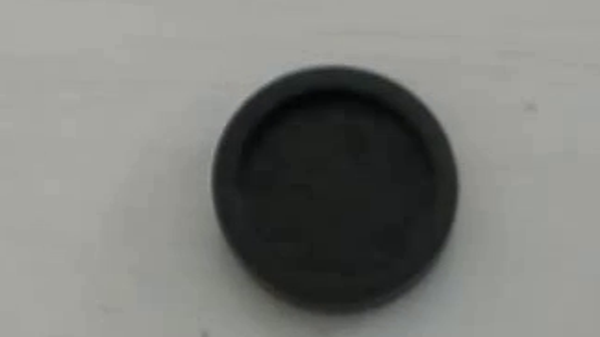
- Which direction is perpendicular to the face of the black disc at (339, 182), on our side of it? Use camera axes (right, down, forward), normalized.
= (-0.04, -0.33, -0.94)
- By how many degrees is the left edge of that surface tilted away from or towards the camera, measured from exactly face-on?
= 1 degree away
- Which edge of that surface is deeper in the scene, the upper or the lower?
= upper
